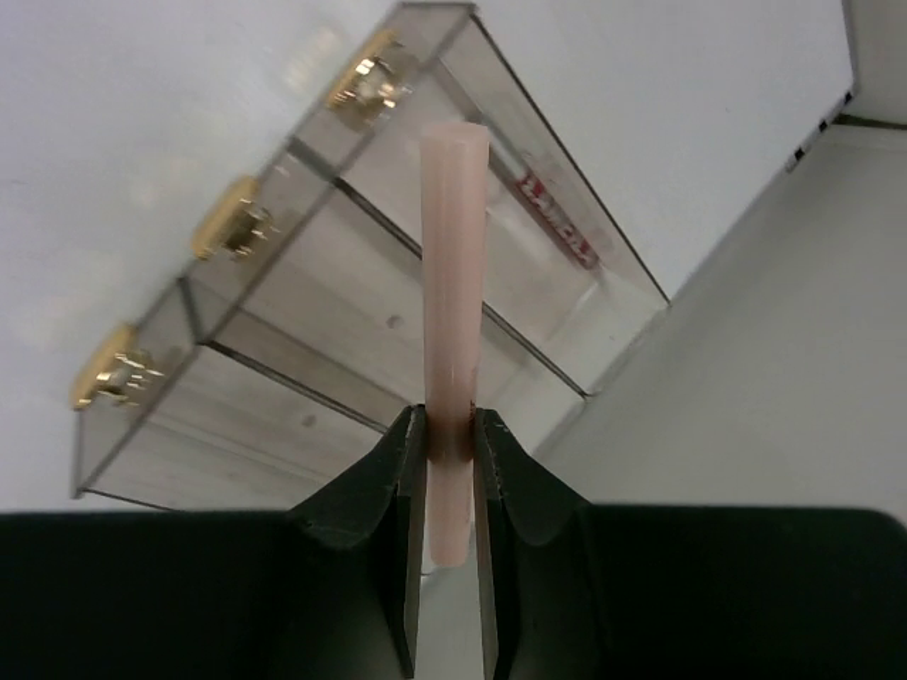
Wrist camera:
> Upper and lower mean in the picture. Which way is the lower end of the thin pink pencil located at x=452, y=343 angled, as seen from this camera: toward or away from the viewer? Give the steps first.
Ends: lower x=446, y=566; upper x=457, y=122
Axis, upper to lower (right, down, forward): x=-0.02, y=0.86, z=0.51
Result: away
